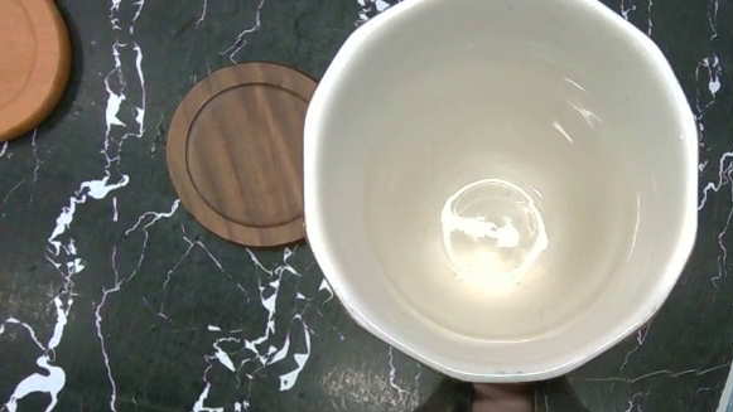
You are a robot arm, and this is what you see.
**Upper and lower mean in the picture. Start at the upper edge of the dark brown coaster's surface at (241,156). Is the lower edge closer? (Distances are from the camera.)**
Yes.

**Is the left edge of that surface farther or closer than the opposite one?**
Farther.

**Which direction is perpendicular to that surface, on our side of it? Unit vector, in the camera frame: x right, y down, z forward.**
x=-0.21, y=-0.12, z=-0.97

